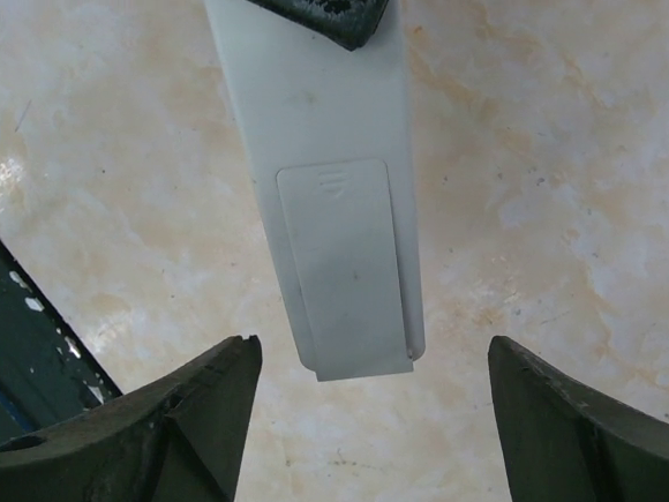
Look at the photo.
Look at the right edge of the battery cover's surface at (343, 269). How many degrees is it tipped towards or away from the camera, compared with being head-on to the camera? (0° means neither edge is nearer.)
0 degrees.

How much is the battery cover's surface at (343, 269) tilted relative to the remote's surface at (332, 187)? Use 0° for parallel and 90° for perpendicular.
0 degrees.

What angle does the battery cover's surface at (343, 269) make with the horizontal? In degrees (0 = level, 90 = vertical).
21 degrees.

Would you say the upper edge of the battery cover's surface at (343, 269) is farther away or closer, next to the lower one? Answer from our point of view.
Closer.

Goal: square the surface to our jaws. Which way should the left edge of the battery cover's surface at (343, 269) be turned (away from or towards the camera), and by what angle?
Turn it 3 degrees away from the camera.

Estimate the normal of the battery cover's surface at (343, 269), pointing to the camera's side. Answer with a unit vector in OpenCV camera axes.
(-0.01, 0.51, -0.86)

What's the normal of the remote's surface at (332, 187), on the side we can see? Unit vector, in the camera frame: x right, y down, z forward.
(-0.02, 0.51, -0.86)

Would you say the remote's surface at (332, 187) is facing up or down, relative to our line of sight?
Down.

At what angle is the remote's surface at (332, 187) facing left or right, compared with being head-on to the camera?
1 degree left.

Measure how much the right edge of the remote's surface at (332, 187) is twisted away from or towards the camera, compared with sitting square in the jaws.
3 degrees away.

